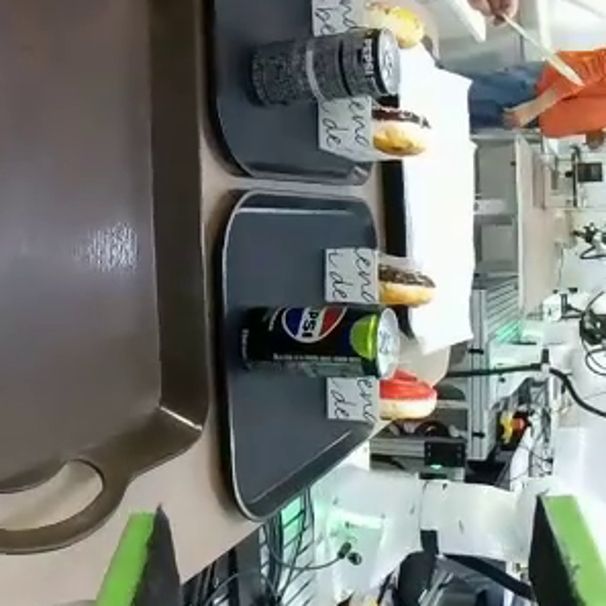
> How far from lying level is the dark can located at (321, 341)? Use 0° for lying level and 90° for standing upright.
87°
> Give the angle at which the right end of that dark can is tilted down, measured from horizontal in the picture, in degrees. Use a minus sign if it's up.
5
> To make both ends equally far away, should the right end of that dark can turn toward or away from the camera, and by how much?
turn it 25° away from the camera
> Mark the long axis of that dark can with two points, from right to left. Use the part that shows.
(399, 348) and (242, 333)
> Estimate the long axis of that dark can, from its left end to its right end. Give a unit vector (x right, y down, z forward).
(0.89, 0.06, -0.45)
